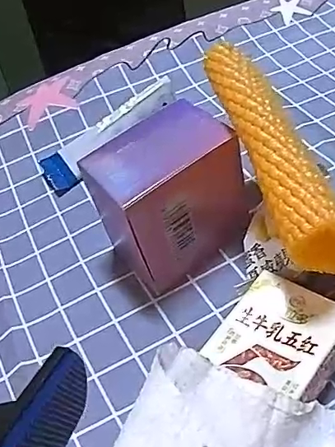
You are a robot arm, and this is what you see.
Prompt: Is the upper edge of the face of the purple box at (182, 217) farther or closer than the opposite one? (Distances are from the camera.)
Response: Closer

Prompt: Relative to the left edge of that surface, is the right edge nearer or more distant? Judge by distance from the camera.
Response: More distant

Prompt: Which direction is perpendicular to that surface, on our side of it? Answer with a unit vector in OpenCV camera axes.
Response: [0.57, 0.50, -0.65]

